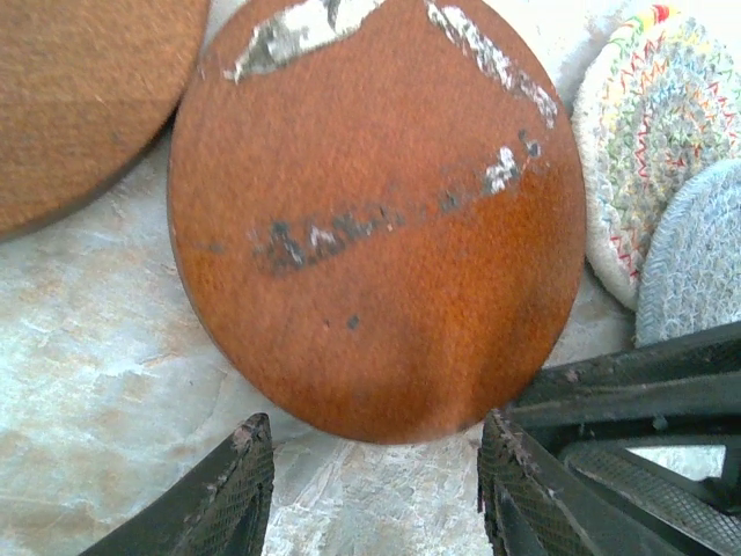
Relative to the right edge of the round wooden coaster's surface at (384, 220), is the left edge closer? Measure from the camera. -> Yes
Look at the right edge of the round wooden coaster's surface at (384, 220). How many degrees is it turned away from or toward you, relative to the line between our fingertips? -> 27 degrees away
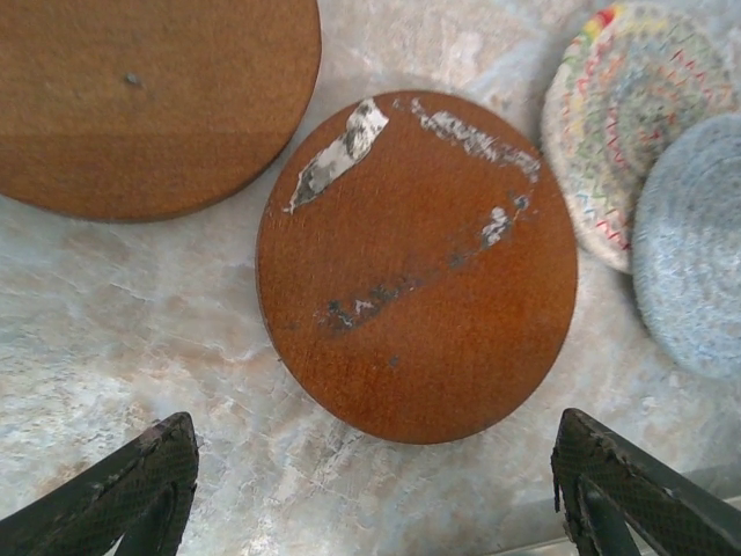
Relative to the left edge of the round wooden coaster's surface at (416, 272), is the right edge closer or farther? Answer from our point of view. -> Farther
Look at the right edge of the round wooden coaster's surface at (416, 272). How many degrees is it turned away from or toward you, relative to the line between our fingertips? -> 19 degrees away
